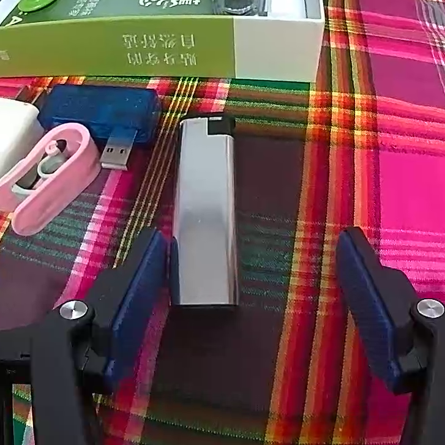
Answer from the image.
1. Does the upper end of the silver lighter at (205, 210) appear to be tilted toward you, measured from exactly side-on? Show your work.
Ends: upper (205, 113); lower (206, 306)
Axis, lower to upper (right, down, forward): [-0.02, -0.91, 0.41]
Result: no
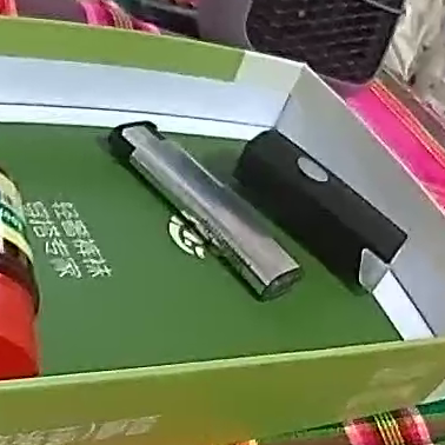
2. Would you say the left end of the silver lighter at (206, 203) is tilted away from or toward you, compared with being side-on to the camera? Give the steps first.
Ends: left (118, 122); right (289, 288)
Axis, right to left (right, down, forward): [-0.68, -0.64, 0.34]
Result: away
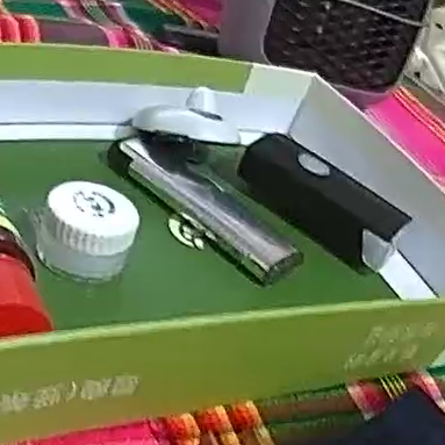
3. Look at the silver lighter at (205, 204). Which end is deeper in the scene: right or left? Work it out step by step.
Ends: right (286, 276); left (122, 135)
Axis, left to right (right, down, forward): [0.67, 0.59, -0.45]
Result: left
